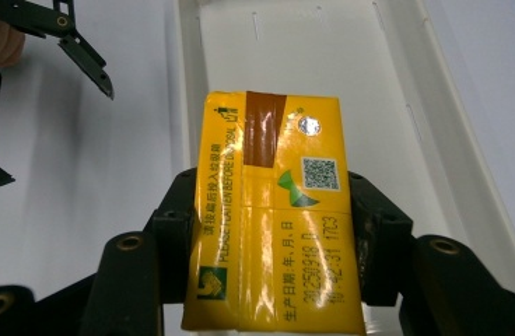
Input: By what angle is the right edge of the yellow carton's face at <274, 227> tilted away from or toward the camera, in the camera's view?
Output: 7 deg away
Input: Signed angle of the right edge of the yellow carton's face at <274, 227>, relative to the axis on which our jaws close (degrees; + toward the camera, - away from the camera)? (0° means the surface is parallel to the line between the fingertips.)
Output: 0
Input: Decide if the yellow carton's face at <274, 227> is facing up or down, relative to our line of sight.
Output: up
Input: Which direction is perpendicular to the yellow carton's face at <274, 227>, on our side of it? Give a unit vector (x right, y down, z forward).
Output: [0.06, -0.36, -0.93]
